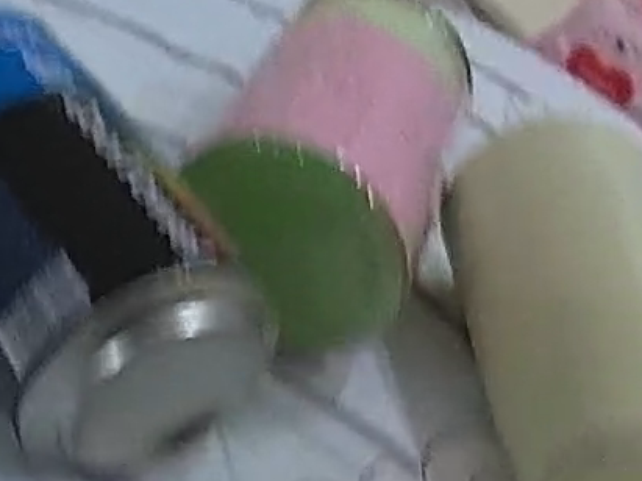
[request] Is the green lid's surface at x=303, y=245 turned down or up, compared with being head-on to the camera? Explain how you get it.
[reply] Normal (right, down, forward): x=-0.21, y=0.50, z=-0.84
Result: down
